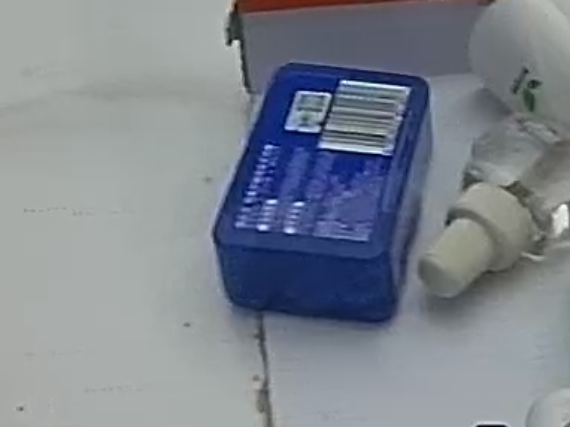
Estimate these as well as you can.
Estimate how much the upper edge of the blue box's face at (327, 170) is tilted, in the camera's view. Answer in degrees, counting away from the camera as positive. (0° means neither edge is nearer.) 46
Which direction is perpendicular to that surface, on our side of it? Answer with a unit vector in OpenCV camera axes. [-0.12, -0.69, -0.72]
